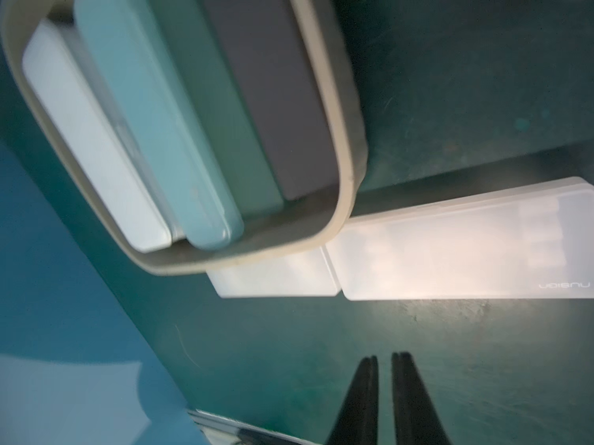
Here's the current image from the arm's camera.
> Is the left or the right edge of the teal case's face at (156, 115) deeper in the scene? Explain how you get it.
Normal (right, down, forward): [-0.59, 0.37, -0.72]
Result: left
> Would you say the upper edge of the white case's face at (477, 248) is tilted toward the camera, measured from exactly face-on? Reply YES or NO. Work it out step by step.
Normal (right, down, forward): [-0.62, 0.36, -0.70]
Result: YES
